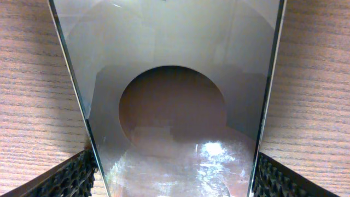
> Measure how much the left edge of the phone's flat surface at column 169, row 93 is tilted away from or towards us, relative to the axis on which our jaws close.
0°
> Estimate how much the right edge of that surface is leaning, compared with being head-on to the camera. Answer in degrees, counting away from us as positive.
-2
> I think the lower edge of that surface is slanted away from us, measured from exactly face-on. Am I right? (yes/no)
yes
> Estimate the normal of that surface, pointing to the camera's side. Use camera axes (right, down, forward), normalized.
x=0.00, y=0.36, z=-0.93
